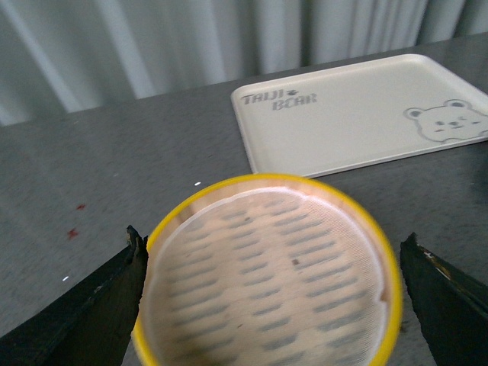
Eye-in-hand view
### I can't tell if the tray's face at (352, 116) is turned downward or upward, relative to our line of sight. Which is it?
Upward

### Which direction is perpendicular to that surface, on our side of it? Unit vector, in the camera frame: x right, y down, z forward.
[-0.11, -0.73, -0.68]

